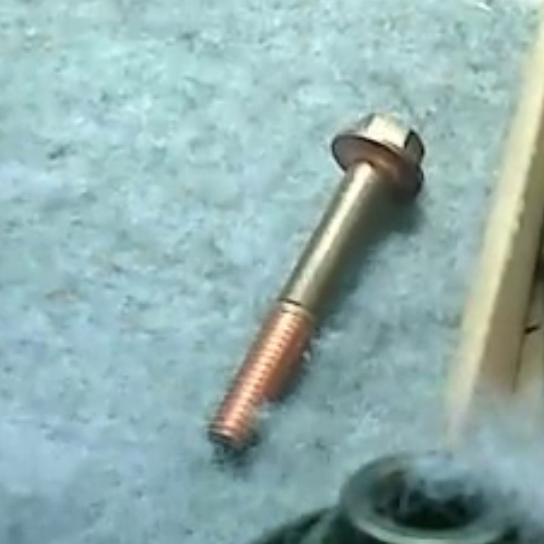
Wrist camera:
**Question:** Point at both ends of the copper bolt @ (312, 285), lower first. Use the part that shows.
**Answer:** (224, 448) and (399, 123)

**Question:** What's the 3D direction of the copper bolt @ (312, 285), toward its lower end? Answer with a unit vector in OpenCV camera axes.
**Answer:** [-0.45, 0.82, -0.36]

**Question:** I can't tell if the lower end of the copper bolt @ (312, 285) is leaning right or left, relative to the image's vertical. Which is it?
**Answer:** left

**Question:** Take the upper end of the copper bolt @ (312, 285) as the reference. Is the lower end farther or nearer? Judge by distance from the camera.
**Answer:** nearer

